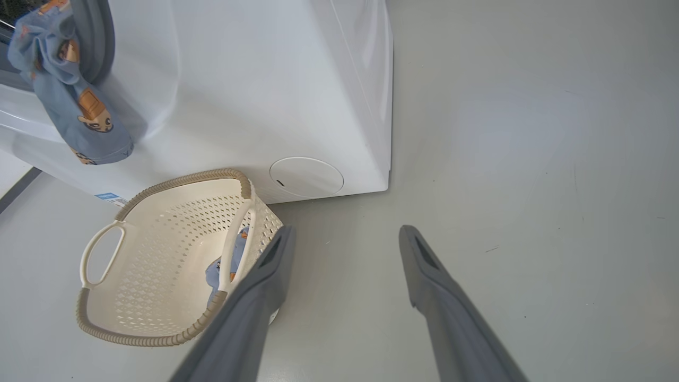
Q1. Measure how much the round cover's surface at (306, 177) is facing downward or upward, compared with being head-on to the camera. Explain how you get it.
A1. Normal (right, down, forward): (-0.08, 0.88, -0.48)
Result: 59° down

